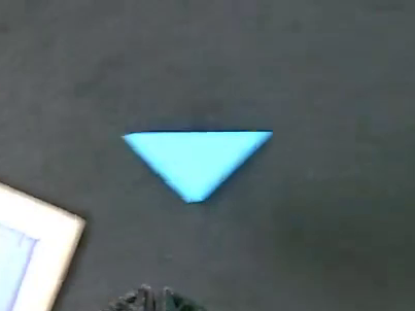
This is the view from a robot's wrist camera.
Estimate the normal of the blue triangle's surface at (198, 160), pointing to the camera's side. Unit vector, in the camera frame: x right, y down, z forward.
(0.07, 0.04, -1.00)
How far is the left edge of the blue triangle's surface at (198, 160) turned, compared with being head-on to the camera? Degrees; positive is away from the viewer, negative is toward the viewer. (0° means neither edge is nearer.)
-3
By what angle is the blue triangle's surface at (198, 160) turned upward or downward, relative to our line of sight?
down by 3°
